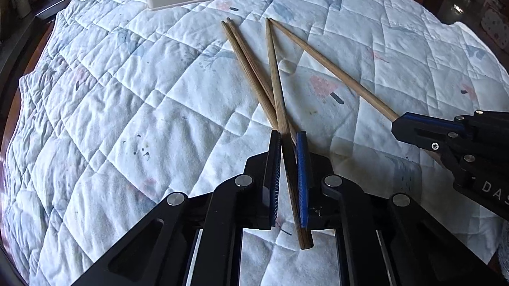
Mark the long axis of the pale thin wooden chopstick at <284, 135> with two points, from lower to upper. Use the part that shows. <304, 249> and <267, 18>
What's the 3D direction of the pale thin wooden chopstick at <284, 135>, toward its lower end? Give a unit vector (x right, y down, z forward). x=0.06, y=0.89, z=-0.45
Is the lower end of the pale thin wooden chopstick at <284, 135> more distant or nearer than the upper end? Nearer
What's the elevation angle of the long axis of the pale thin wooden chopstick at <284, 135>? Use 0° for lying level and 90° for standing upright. 0 degrees
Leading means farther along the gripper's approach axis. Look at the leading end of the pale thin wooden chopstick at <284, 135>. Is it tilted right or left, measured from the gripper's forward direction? Left
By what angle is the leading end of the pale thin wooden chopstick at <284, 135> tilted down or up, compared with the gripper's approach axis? 32 degrees up
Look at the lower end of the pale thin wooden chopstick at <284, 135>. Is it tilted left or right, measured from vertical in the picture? Right
